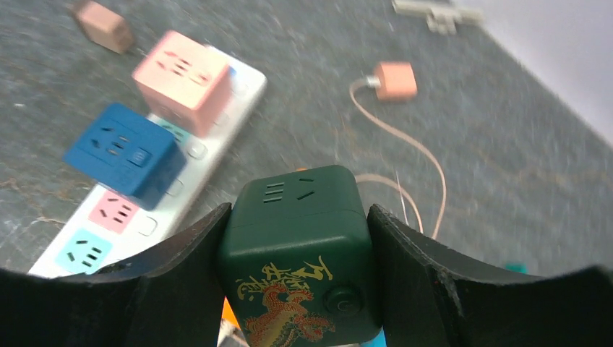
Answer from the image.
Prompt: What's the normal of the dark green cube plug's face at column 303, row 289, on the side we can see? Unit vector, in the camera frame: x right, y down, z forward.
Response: [0.00, 0.37, -0.93]

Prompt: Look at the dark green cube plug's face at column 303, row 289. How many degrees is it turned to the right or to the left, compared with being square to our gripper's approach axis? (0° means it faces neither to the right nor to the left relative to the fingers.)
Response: 1° left

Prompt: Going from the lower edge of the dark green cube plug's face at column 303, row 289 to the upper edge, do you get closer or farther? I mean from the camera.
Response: closer

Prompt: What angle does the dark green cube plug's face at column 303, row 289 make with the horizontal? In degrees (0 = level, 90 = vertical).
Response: 40°

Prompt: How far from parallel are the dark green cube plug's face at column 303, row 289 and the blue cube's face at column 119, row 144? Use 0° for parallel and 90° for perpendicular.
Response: 41°

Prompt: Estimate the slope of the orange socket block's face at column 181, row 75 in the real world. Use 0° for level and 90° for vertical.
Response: 0°

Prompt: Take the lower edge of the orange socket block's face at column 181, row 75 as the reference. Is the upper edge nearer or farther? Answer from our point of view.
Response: farther

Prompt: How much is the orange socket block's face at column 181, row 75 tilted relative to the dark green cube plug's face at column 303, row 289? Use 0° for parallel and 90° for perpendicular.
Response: 40°

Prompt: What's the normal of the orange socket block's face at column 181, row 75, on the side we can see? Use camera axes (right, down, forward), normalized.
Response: [0.19, -0.29, -0.94]

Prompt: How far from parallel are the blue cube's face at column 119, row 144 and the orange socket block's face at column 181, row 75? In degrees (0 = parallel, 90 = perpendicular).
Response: 1°

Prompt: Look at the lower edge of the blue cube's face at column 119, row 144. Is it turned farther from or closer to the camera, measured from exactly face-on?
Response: closer

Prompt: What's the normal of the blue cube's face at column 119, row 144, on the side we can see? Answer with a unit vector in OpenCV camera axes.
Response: [0.19, -0.31, -0.93]

